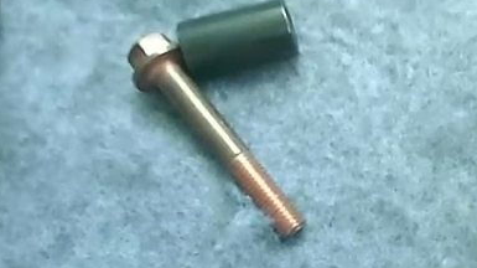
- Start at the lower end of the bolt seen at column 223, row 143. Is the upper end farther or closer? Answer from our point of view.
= farther
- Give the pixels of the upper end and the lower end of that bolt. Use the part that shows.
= column 137, row 41 and column 298, row 232
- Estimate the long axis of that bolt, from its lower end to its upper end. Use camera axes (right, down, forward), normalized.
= (-0.60, -0.75, 0.28)
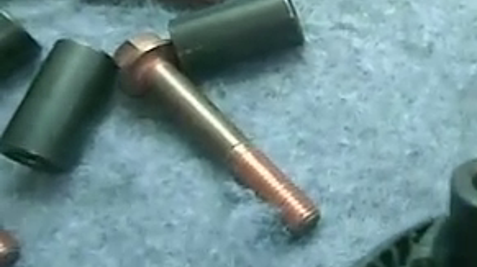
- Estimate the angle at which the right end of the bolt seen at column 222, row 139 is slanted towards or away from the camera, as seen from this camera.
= 25° towards
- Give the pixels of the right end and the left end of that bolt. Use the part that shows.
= column 314, row 226 and column 122, row 43
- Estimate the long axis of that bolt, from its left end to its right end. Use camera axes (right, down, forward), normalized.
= (0.64, 0.65, -0.41)
